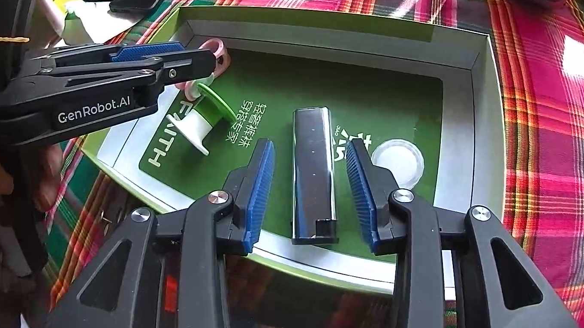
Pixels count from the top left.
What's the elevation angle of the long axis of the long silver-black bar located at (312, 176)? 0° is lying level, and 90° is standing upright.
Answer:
1°
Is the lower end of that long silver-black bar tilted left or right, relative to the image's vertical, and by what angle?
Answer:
right by 3°
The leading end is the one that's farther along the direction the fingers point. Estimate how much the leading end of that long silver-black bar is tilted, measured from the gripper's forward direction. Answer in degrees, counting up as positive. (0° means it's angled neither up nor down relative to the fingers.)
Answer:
38
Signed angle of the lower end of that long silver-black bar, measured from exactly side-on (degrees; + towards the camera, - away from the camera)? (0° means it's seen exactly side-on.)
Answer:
17
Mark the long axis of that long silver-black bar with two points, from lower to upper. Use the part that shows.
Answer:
(315, 245) and (309, 106)
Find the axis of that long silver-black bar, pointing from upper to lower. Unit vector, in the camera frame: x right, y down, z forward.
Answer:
[0.01, 0.95, -0.33]
